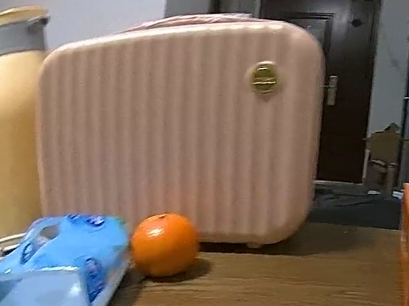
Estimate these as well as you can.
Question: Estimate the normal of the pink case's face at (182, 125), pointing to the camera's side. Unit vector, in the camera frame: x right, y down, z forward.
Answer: x=-0.26, y=0.12, z=-0.96

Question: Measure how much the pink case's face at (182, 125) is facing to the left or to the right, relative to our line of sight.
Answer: left by 18°

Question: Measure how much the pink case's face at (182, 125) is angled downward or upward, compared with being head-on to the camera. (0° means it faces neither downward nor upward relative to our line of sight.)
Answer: down by 4°

